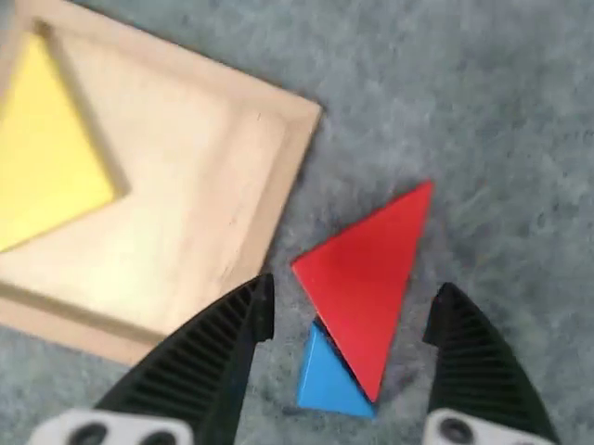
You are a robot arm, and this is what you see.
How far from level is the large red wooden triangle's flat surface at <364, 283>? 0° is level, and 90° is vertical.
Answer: 1 degree
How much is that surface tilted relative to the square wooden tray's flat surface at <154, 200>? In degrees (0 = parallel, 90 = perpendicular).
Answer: 1 degree
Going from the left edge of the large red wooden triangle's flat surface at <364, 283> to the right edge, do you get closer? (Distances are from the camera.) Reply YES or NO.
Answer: NO
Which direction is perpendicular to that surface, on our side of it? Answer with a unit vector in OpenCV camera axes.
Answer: (0.08, 0.04, -1.00)
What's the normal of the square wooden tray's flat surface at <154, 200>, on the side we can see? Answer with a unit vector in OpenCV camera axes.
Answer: (0.08, 0.02, -1.00)
